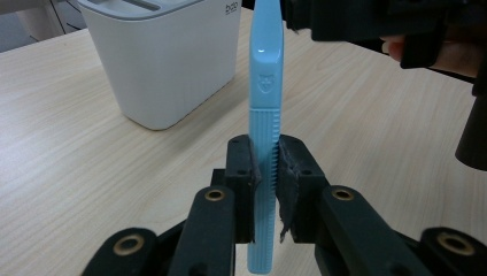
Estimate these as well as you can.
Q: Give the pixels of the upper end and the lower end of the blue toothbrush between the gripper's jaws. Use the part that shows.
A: (267, 0) and (265, 273)
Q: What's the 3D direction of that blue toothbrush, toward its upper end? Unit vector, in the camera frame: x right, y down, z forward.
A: [-0.03, -0.93, -0.37]
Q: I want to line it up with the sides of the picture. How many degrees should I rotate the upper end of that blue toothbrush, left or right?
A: 0°.
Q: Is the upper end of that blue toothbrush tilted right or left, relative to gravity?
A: Left.
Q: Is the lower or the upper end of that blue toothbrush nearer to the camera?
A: The upper end.
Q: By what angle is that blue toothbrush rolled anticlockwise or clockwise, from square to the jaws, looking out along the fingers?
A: Anticlockwise by 2°.
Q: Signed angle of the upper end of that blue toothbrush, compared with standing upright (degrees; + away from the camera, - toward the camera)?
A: 22
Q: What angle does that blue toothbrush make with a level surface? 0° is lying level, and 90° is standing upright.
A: 65°.
